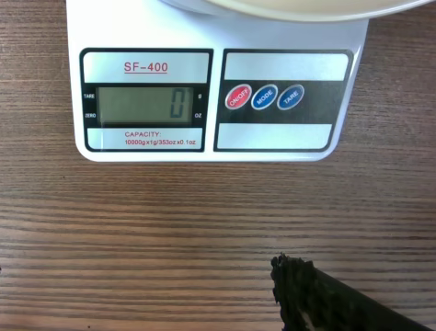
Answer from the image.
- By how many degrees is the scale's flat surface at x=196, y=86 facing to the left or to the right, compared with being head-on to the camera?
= right by 11 deg
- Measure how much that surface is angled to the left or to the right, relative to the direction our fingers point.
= right by 2 deg
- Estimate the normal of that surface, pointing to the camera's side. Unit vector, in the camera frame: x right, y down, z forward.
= x=0.26, y=0.37, z=-0.89
